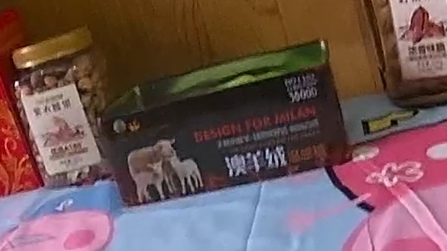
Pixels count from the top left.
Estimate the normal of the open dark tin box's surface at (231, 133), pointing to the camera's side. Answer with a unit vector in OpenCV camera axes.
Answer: (-0.14, 0.28, -0.95)
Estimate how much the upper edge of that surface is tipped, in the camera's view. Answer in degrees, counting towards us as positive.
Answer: 17
